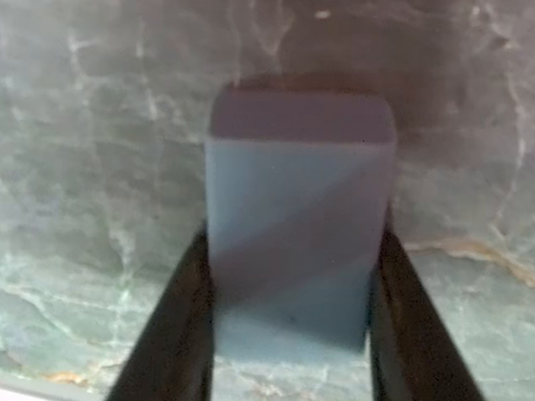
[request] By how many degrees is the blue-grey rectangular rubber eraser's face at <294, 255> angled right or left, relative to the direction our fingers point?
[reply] 0°
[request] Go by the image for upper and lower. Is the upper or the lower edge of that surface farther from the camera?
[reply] lower
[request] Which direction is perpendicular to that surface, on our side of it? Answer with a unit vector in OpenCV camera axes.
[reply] x=-0.04, y=0.72, z=-0.70
